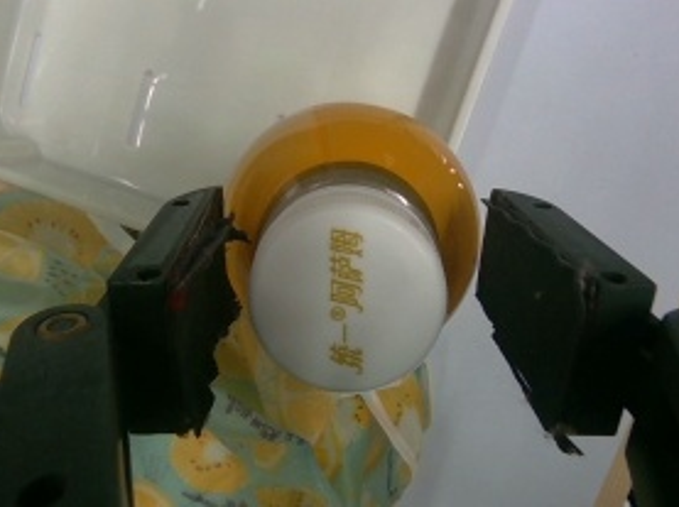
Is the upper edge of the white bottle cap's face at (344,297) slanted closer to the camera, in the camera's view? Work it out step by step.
Normal (right, down, forward): (-0.04, 0.33, -0.94)
Result: yep

